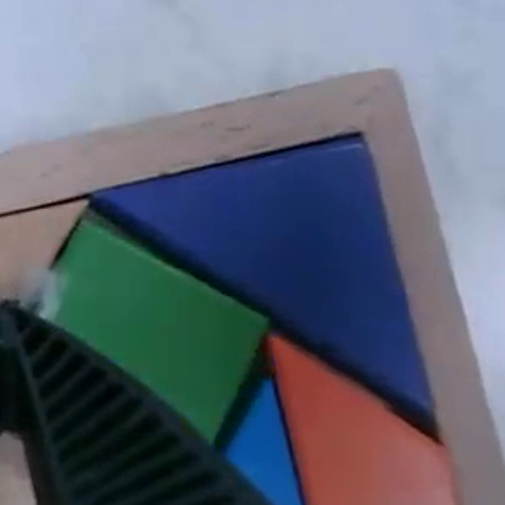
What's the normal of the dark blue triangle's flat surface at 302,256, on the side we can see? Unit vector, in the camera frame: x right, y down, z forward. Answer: [0.35, -0.03, -0.94]
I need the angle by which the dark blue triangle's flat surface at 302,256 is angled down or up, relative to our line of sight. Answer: Up by 2°
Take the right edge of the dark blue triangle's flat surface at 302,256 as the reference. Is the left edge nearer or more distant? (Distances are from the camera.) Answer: Nearer
